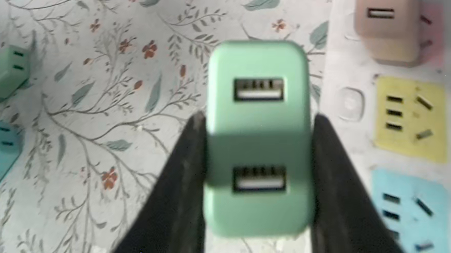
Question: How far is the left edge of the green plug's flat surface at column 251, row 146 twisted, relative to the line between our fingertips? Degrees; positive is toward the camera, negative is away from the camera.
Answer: 1

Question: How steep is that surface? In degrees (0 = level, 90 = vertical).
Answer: 33°

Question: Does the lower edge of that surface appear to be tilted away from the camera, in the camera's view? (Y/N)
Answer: Y

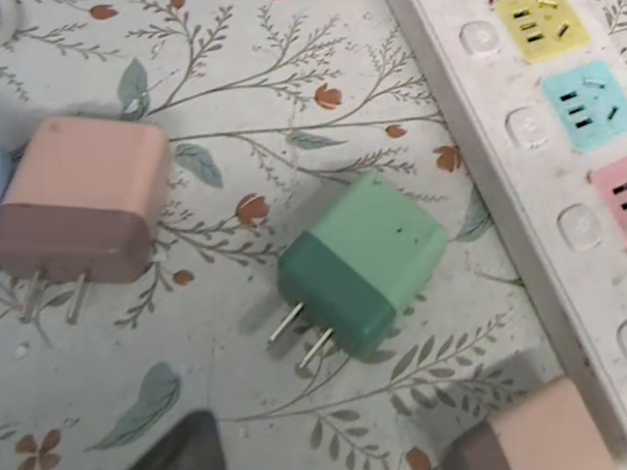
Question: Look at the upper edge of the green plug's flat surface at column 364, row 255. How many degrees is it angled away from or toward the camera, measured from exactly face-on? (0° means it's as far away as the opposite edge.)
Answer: away from the camera by 20°

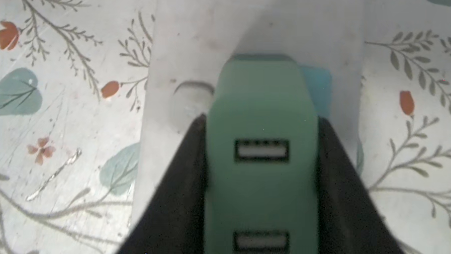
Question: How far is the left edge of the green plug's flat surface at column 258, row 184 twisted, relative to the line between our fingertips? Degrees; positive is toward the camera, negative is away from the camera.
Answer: 2

